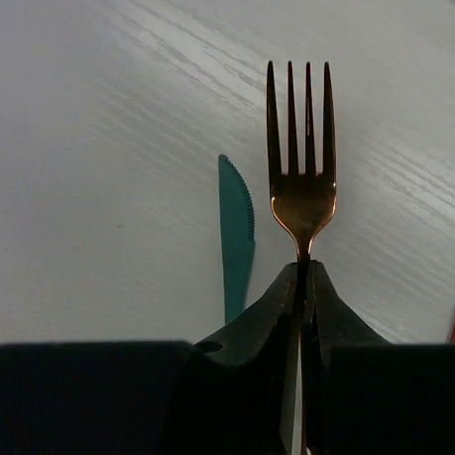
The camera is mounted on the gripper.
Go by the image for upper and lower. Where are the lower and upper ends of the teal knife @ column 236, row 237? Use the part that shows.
column 238, row 321 and column 234, row 155
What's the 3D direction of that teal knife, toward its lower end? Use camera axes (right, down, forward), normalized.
x=0.03, y=0.97, z=0.24
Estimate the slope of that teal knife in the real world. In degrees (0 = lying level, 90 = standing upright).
1°
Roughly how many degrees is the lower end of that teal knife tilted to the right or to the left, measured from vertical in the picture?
1° right
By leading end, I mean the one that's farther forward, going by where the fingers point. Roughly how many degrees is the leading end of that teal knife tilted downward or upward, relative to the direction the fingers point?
53° up
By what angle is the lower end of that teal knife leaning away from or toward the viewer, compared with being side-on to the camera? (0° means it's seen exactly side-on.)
16° away
